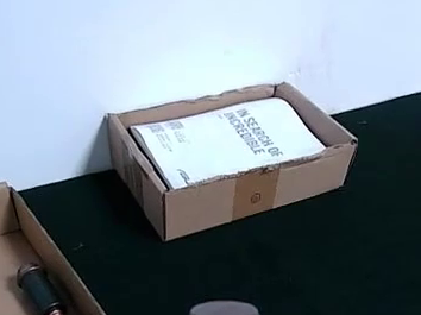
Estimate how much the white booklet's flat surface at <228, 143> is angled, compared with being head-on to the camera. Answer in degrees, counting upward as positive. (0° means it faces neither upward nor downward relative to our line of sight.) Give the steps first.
Normal (right, down, forward): x=0.08, y=-0.80, z=-0.60
Result: 55
